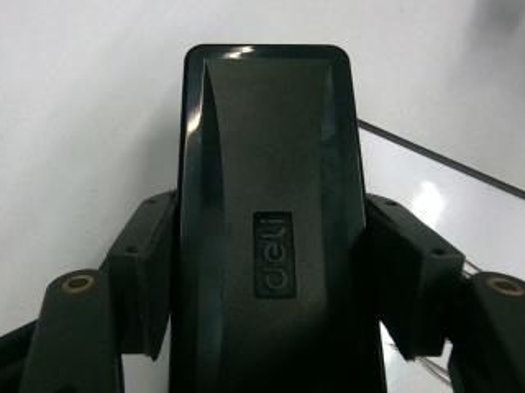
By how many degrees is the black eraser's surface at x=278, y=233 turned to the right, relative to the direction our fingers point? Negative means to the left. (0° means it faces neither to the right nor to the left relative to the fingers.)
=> 1
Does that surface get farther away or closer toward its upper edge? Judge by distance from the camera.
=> farther away
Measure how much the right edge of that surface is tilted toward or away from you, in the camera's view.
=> away by 7°
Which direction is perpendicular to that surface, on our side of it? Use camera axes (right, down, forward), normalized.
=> x=0.08, y=-0.31, z=-0.95
